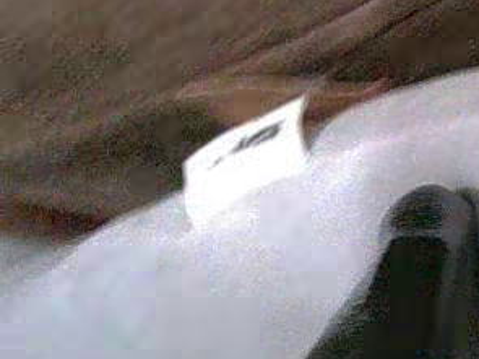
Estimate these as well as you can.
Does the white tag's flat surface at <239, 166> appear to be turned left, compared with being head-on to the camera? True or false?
true
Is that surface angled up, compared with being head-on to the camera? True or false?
true
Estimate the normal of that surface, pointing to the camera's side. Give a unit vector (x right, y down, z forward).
x=-0.76, y=-0.36, z=-0.55
